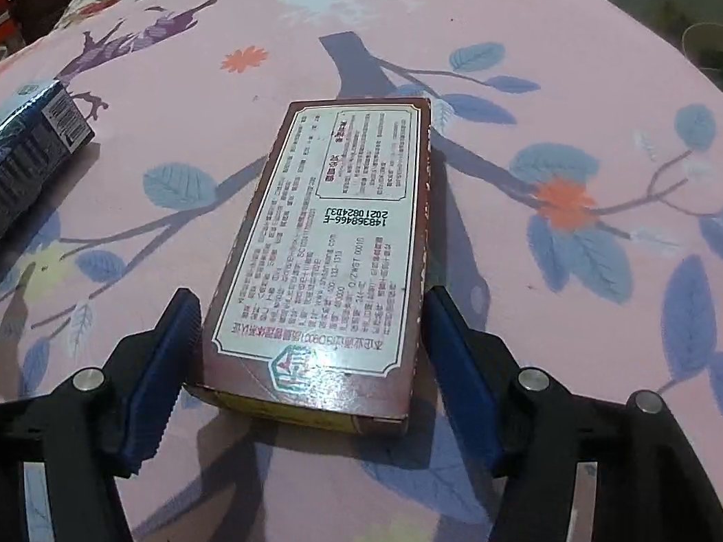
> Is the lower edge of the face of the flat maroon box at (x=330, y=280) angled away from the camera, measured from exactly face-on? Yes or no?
No
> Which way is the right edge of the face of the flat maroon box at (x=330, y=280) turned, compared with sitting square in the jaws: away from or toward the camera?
Toward
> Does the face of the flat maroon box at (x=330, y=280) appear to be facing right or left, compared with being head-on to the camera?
Left
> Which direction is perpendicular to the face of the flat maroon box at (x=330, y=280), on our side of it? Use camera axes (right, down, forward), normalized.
[-0.11, -0.53, -0.84]
